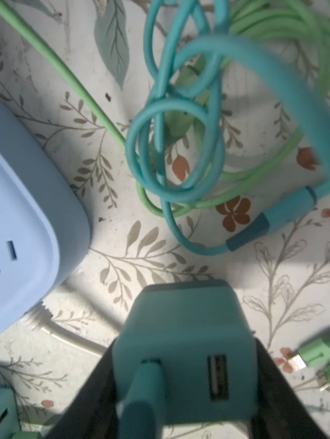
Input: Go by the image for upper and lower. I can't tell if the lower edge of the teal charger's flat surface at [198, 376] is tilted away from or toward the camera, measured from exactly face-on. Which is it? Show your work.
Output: Normal (right, down, forward): (-0.13, 0.15, -0.98)
Result: Away from the camera
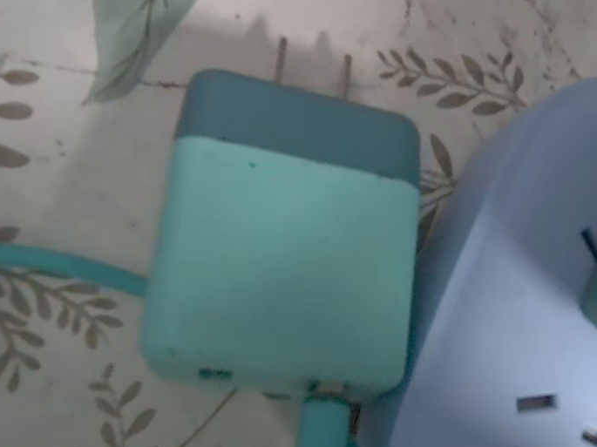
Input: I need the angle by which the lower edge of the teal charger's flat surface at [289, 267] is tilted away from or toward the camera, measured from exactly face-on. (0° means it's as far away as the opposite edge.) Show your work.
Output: Normal (right, down, forward): (0.09, -0.20, -0.98)
Result: 8° toward the camera
